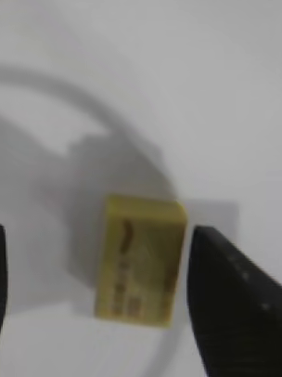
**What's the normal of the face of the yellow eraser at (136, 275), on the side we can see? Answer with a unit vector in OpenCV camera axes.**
[0.02, 0.36, -0.93]

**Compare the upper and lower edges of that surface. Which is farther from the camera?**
Lower

